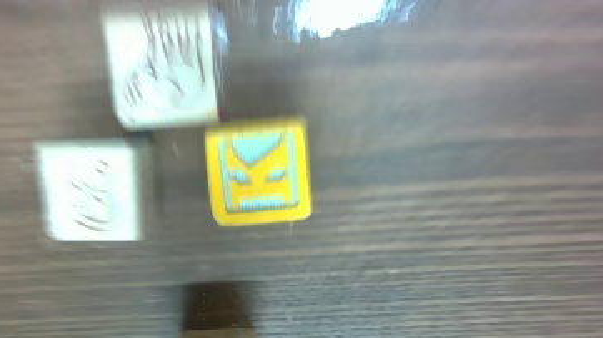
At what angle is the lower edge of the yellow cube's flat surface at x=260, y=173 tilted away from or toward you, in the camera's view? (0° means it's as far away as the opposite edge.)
8° away from me
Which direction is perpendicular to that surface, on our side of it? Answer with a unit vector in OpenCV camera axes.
x=0.06, y=0.14, z=-0.99
